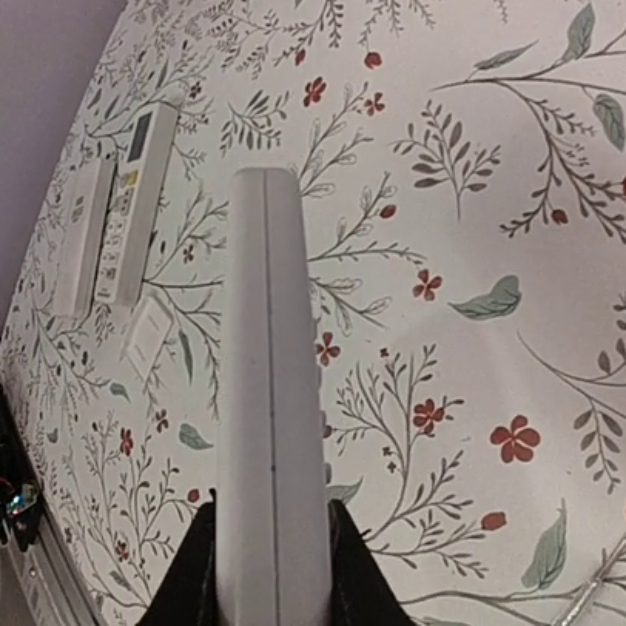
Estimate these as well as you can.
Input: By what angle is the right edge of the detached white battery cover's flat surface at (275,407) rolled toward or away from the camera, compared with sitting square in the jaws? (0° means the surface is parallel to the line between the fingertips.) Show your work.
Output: Normal (right, down, forward): (0.14, -0.55, -0.82)
Line between the fingertips: (1.00, -0.03, 0.08)
Result: 5 degrees away from the camera
